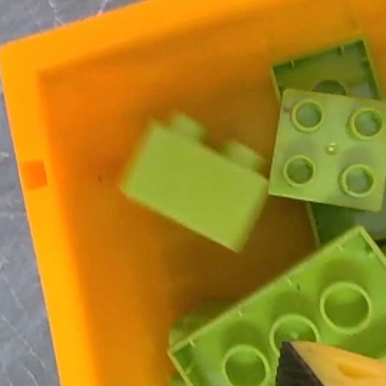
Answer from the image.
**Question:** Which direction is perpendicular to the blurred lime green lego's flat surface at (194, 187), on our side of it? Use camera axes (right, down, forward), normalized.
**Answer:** [-0.14, 0.01, -0.99]

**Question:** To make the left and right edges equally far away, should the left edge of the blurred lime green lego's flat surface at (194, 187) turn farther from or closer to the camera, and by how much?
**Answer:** turn it 8° closer to the camera

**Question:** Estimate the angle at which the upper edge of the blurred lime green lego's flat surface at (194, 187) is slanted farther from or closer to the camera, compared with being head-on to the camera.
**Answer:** 0°

